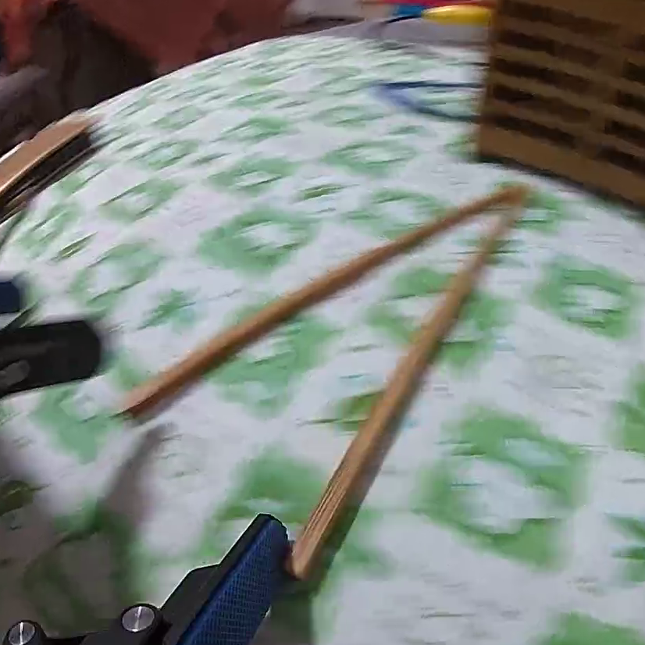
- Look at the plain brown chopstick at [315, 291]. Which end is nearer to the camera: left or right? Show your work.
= Ends: right [523, 187]; left [122, 416]
Axis, left to right (right, down, forward): [0.80, -0.48, 0.36]
Result: the left end
